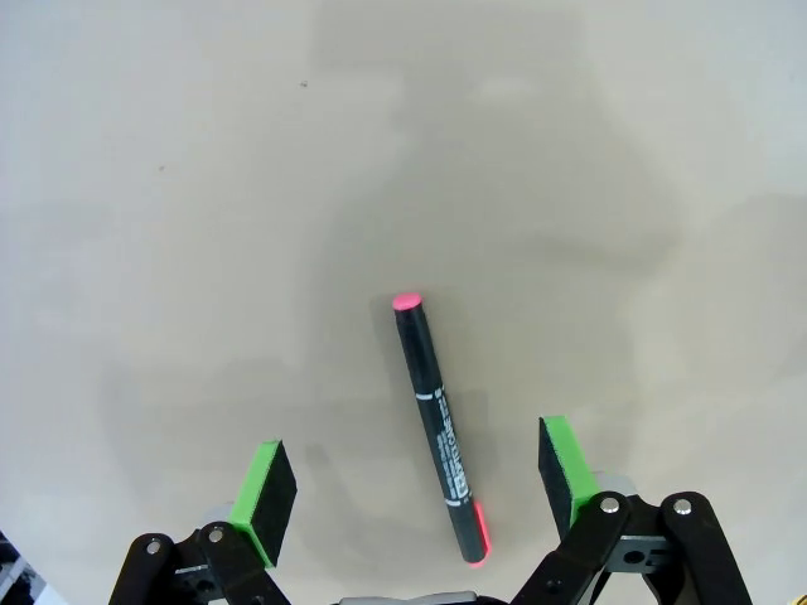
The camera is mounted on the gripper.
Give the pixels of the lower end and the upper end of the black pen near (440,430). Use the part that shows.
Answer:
(478,566) and (401,294)
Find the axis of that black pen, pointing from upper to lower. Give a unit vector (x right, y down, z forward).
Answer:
x=0.26, y=0.90, z=0.34
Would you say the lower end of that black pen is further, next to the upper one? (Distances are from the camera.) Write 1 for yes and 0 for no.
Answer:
1
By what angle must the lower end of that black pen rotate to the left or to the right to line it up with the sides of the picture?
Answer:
Turn it left by 16°
